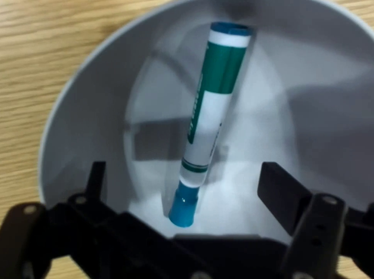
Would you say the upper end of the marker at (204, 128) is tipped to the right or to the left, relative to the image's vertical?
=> Right.
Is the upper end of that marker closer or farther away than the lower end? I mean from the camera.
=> Closer.
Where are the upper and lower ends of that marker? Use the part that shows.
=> (233, 23) and (178, 226)
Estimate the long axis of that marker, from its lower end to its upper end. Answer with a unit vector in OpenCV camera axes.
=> [0.19, -0.84, -0.51]
